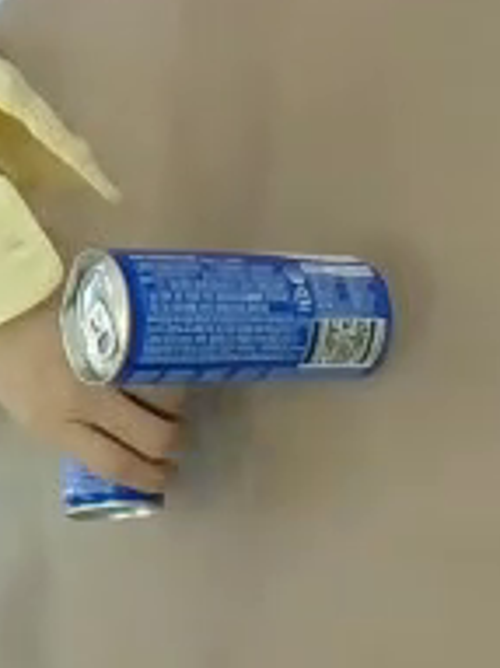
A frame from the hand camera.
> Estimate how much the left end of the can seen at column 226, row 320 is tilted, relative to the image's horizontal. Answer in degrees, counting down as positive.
-1
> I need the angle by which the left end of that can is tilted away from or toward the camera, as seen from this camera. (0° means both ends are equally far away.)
Toward by 28°
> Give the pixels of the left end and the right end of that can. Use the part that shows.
column 61, row 319 and column 390, row 324
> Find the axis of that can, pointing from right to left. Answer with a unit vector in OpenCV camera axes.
[-0.88, 0.00, -0.47]
